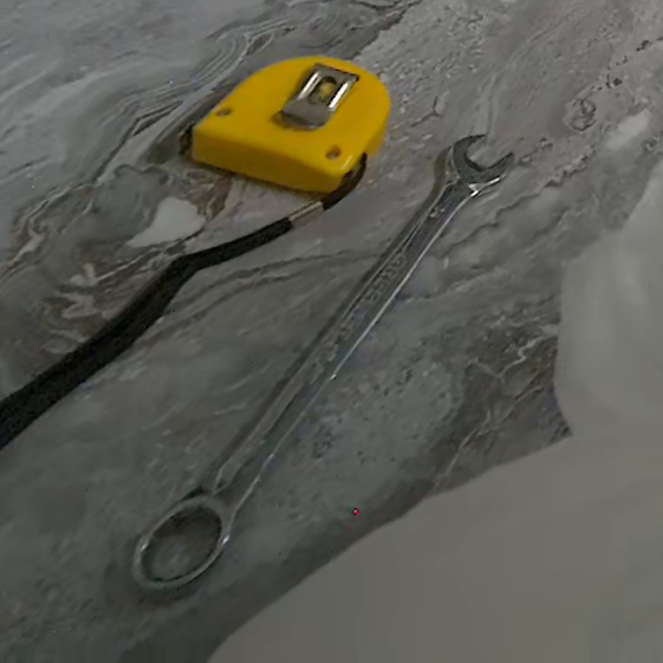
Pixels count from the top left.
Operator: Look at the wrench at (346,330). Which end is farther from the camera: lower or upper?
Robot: Upper.
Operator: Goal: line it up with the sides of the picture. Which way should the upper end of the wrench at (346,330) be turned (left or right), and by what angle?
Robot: Turn it left by 37 deg.
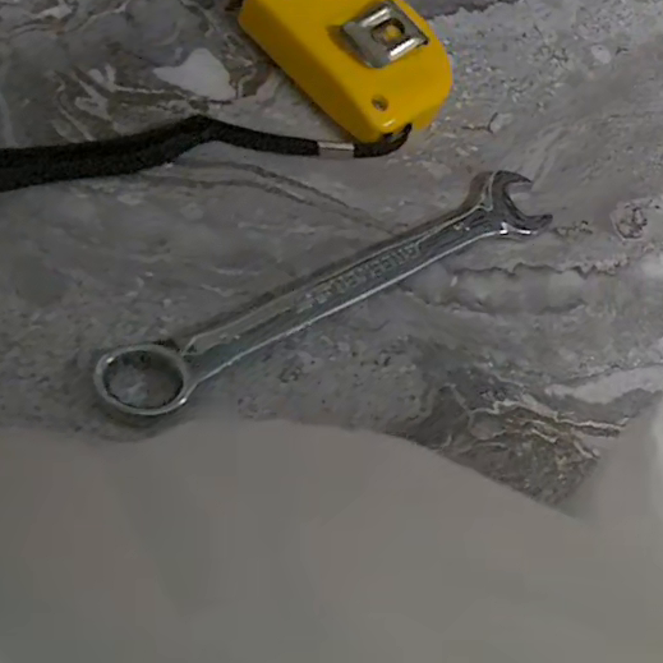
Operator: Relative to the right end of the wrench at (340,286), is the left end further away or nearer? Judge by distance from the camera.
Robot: Nearer.
